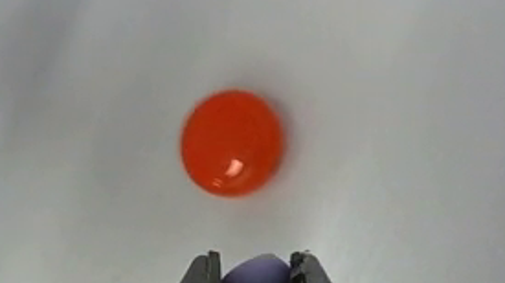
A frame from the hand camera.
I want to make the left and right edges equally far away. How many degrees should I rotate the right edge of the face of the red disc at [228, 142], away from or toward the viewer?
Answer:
Turn it 24 deg away from the viewer.
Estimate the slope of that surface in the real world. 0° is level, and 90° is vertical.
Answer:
0 deg.
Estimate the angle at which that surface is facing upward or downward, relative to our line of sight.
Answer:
12 deg up.
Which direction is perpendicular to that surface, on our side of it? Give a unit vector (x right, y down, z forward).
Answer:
x=-0.36, y=-0.19, z=-0.91
